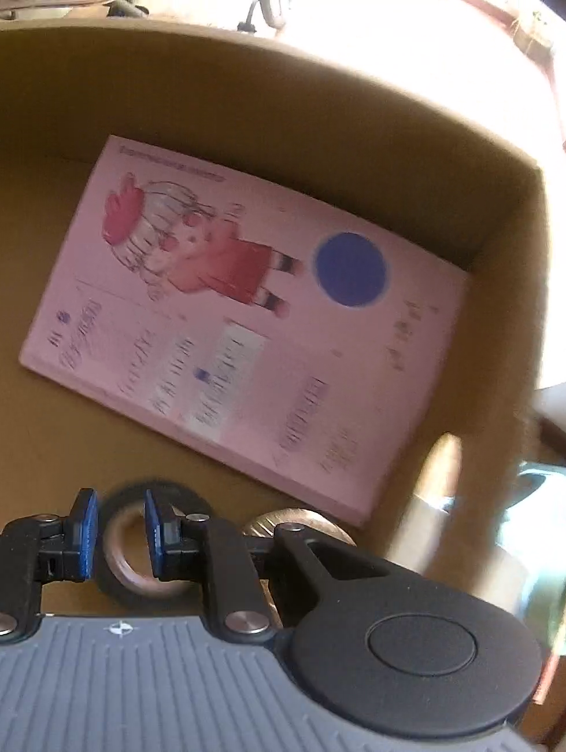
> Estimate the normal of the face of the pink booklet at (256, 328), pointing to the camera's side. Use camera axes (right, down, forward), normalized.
x=0.01, y=0.04, z=-1.00
